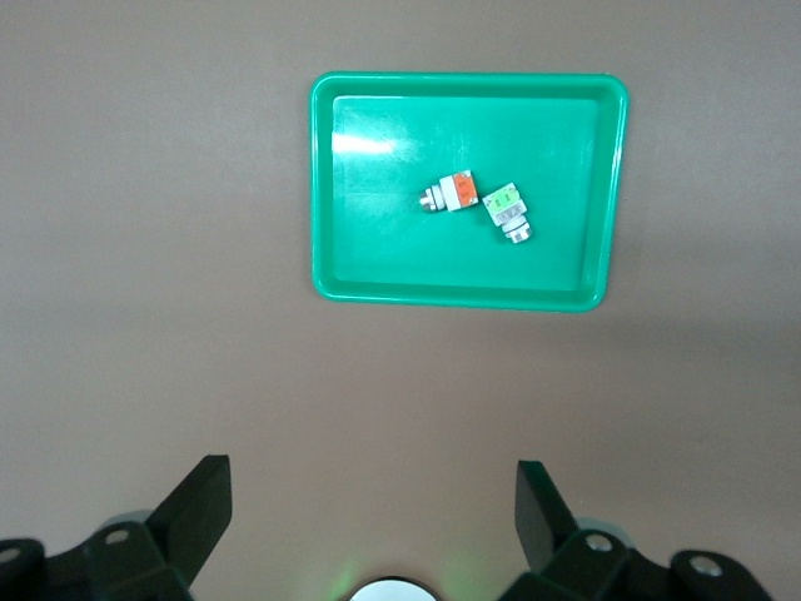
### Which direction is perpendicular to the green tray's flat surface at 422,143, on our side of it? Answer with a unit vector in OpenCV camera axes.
x=-0.10, y=0.23, z=-0.97

